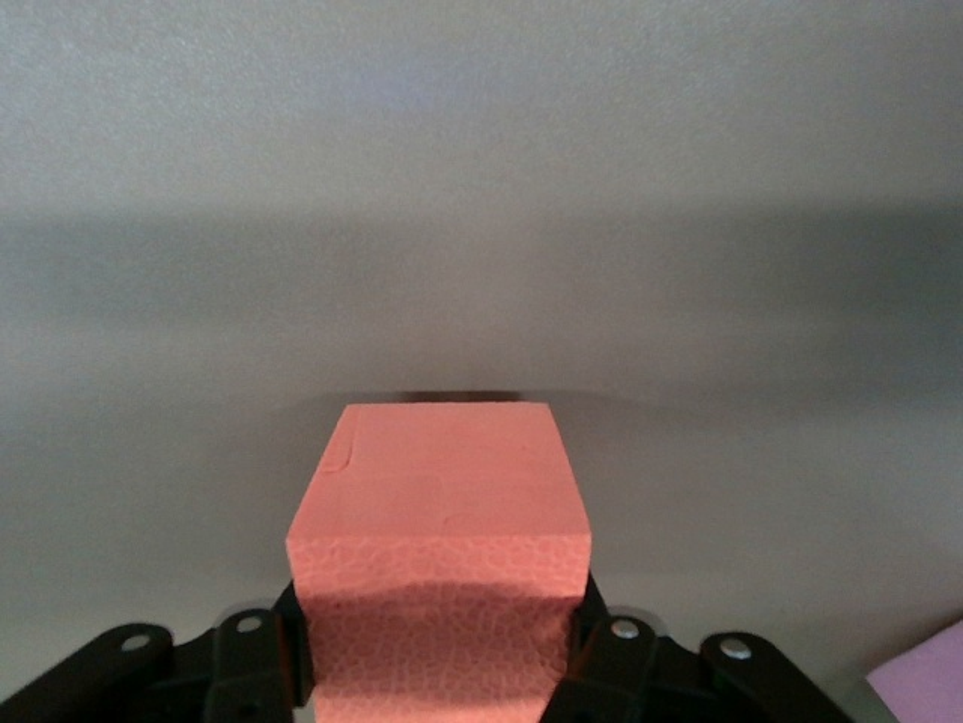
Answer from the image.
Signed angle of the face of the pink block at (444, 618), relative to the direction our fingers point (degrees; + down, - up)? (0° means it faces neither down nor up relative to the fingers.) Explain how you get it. Normal (right, down, forward): (0.02, 0.32, -0.95)
Fingers: (0.01, -0.08, 1.00)
Result: 15
